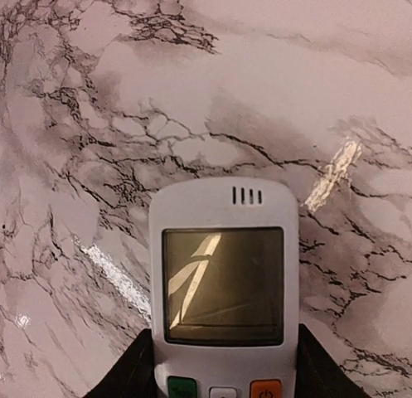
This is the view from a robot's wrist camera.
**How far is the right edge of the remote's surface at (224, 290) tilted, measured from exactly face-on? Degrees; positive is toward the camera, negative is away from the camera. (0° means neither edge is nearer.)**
6

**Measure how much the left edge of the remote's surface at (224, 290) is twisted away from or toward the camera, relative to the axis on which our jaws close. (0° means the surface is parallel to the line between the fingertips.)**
Away from the camera by 7°.

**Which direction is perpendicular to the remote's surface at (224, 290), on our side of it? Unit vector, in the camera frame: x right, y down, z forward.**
(-0.16, -0.13, -0.98)

